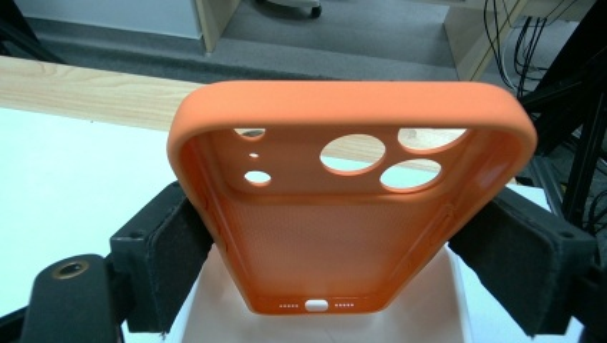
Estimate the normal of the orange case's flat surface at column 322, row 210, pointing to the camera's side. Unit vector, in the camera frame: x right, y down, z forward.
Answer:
(0.00, 0.76, -0.65)
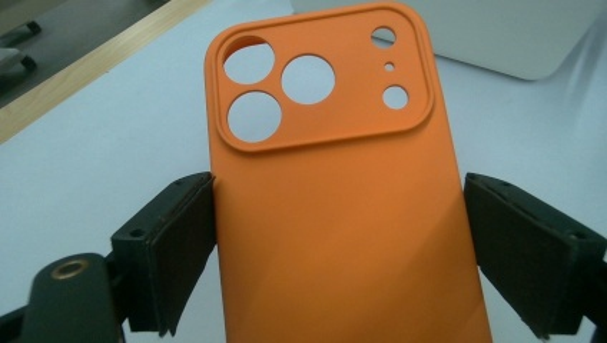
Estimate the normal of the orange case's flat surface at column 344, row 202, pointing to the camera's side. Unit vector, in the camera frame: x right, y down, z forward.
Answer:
(-0.06, -0.09, -0.99)
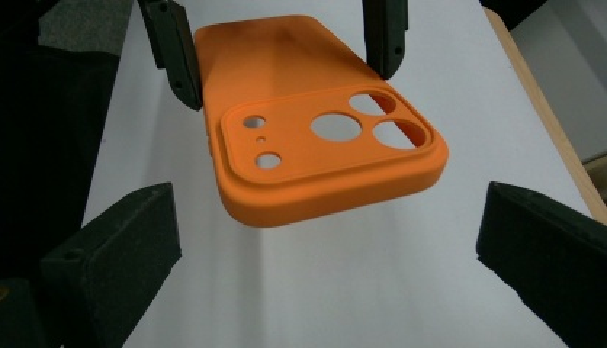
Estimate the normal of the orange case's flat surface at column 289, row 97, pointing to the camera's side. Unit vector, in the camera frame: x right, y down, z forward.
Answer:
(0.01, -0.72, -0.69)
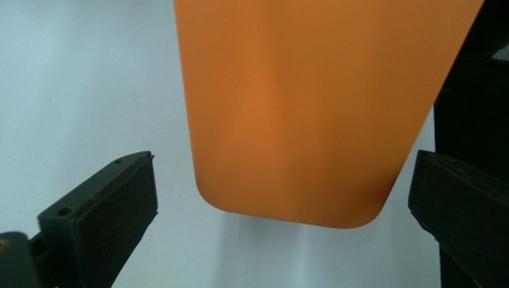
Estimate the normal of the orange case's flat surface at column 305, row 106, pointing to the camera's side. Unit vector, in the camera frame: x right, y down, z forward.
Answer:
(-0.16, 0.56, -0.81)
